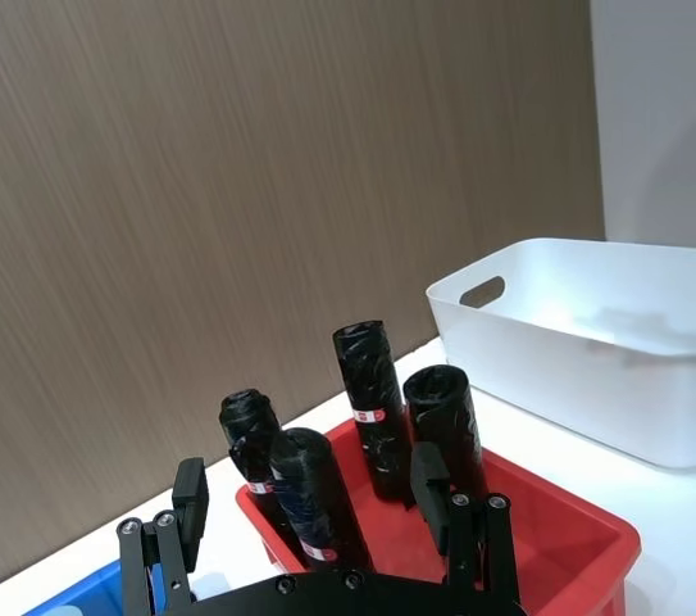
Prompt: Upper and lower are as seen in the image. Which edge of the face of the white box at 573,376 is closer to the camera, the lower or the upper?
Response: Upper.

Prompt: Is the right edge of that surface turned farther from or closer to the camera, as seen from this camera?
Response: Closer.

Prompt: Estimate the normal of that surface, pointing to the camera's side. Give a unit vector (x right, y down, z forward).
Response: (-0.80, 0.45, -0.39)

